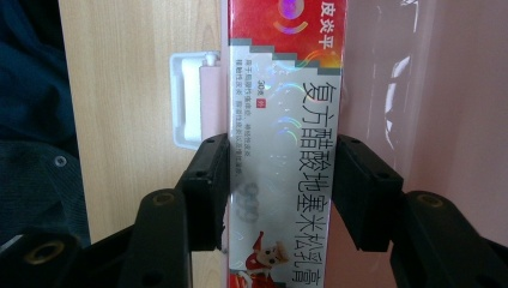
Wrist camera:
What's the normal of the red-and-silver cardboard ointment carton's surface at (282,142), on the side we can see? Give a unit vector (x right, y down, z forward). [-0.06, 0.17, -0.98]
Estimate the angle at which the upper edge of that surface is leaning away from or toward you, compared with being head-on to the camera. 9° toward
